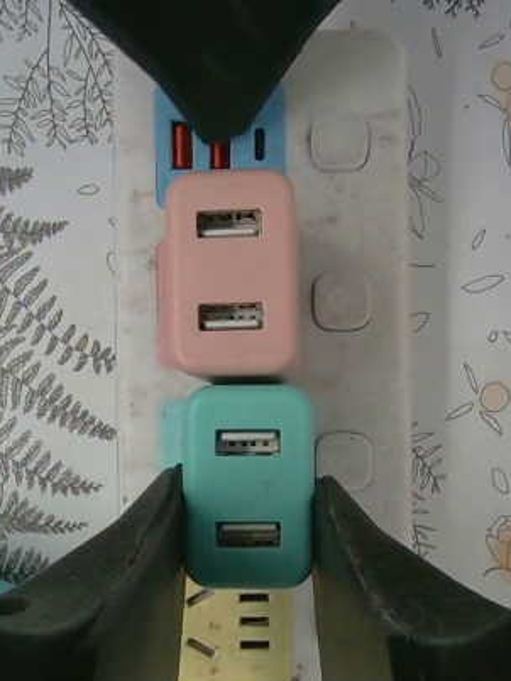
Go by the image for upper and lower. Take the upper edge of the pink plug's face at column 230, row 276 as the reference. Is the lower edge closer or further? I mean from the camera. Closer
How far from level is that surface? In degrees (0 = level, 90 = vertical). 1°
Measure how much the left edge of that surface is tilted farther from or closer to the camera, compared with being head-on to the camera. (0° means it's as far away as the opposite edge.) 3° farther
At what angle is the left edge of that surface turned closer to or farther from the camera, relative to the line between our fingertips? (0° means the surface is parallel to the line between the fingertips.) 1° farther
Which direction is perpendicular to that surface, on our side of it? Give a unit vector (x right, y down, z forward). [-0.02, -0.09, -1.00]
